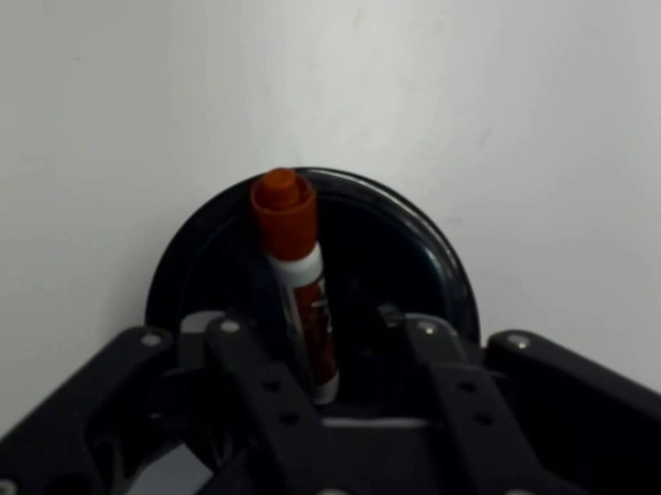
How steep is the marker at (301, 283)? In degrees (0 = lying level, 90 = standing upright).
44 degrees.
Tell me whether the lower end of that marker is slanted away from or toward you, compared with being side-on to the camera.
Away.
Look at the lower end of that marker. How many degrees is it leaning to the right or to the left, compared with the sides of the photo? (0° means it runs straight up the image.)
13 degrees right.
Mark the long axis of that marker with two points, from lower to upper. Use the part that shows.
(329, 402) and (275, 168)
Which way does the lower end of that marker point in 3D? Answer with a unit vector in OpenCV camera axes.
(0.11, 0.71, 0.69)
